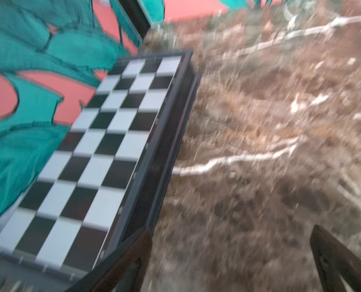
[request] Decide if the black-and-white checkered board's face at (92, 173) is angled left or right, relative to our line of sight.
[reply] left
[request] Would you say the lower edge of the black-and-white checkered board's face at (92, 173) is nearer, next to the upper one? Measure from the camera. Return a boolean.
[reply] true
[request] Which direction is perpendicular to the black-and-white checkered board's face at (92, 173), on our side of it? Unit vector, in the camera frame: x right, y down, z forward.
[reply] (-0.42, -0.48, -0.77)
